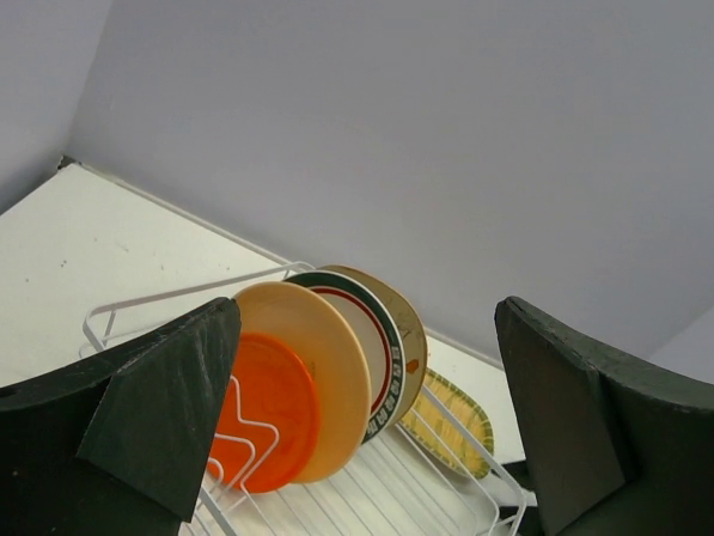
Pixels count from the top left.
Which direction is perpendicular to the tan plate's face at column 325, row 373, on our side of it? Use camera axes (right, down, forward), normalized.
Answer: (-0.37, 0.05, -0.93)
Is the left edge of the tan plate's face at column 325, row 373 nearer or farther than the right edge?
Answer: Farther
